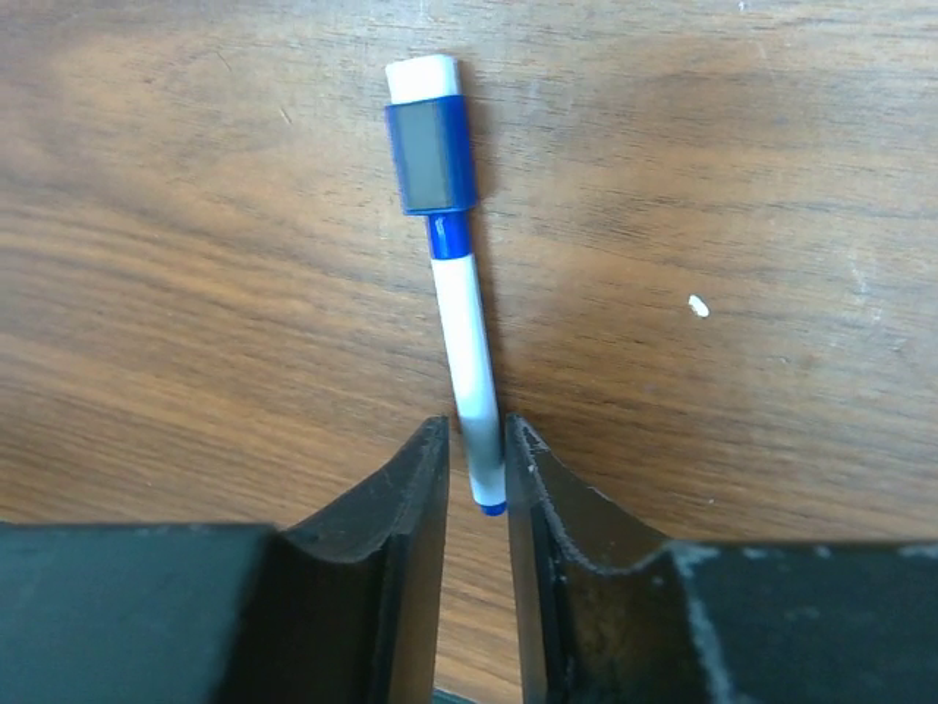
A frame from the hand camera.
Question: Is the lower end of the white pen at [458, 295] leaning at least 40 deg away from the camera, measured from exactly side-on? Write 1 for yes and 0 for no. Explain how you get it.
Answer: Ends: lower [494, 515]; upper [418, 57]
Axis, upper to lower (right, down, forward): (0.15, 0.90, 0.42)
Result: 0

